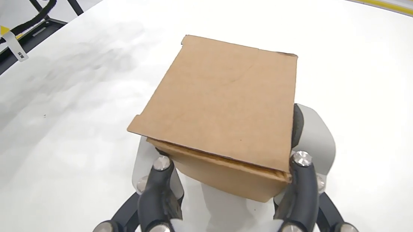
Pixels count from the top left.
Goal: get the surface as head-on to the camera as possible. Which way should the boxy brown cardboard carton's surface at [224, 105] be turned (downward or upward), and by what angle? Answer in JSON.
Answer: {"turn": "down", "degrees": 32}
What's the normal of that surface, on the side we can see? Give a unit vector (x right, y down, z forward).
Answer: [-0.14, -0.48, -0.87]
